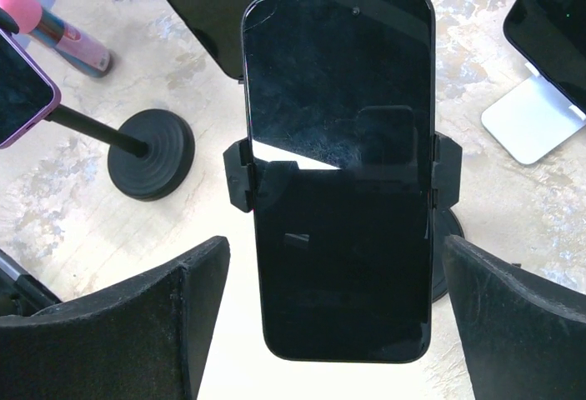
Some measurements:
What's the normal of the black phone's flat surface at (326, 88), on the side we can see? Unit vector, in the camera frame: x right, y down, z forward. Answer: [-0.24, 0.14, -0.96]
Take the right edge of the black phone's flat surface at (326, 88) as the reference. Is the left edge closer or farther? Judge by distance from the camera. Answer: Farther.
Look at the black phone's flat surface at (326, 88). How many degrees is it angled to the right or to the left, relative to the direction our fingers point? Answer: Left by 9°.
